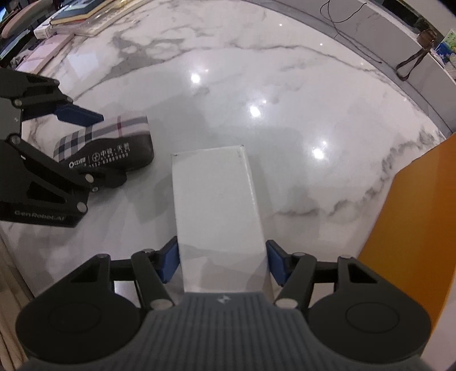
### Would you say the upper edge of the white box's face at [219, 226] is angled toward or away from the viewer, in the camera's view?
away

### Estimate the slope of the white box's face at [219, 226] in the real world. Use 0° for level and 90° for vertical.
4 degrees

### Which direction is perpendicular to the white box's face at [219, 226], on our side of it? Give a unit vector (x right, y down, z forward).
x=0.02, y=-0.38, z=-0.93

